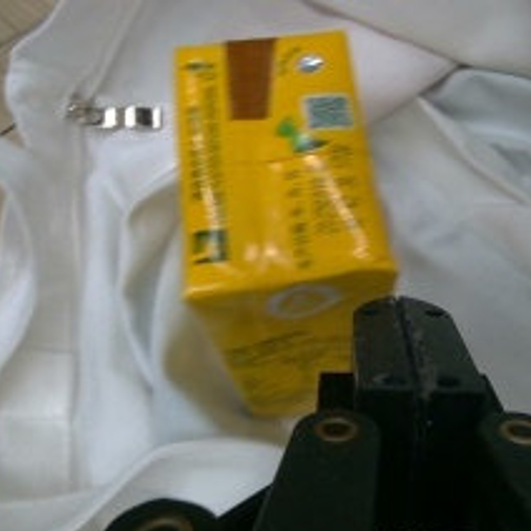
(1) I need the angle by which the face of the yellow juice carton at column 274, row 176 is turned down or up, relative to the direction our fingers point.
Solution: up by 40°
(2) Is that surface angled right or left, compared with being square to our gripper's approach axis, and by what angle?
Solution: 0°
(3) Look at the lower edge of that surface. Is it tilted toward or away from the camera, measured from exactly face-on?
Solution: toward
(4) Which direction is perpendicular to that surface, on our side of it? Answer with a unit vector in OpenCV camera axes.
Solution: x=-0.12, y=-0.44, z=-0.89
